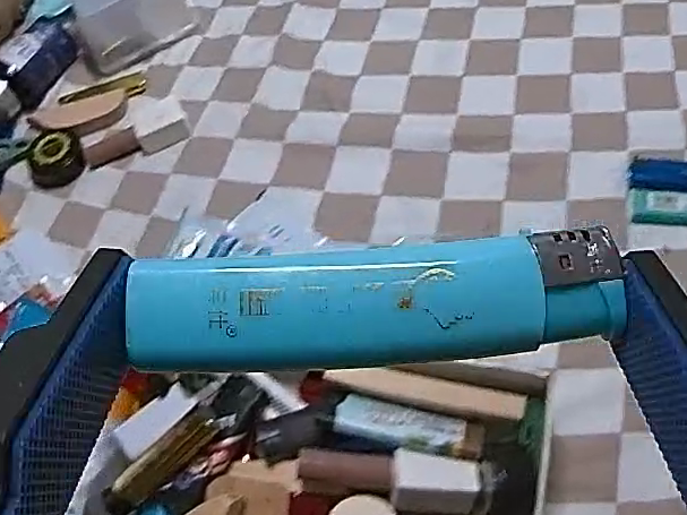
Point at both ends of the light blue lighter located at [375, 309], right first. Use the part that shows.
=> [623, 276] and [125, 321]
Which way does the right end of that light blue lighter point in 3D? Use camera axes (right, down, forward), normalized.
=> [1.00, -0.09, -0.04]
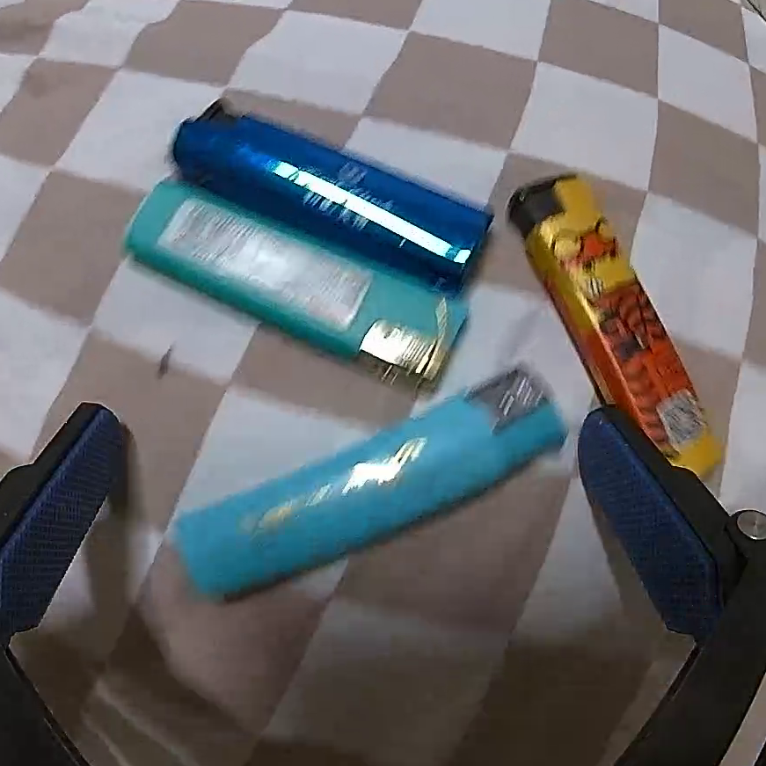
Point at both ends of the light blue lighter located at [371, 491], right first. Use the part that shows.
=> [549, 396] and [184, 567]
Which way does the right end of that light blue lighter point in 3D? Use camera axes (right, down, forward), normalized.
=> [0.89, -0.44, 0.08]
